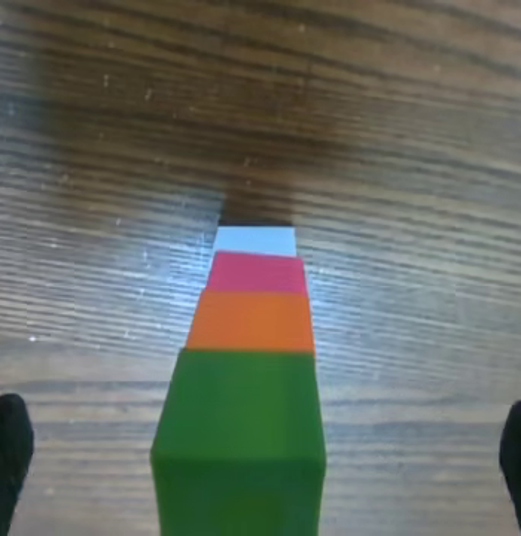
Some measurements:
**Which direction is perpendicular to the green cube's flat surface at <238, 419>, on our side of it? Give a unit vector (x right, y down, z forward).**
[0.04, -0.88, -0.47]

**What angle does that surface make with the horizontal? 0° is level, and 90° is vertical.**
86°

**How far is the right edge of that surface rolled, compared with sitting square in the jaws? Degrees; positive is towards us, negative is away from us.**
-2

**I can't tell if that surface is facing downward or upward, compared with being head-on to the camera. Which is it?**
up

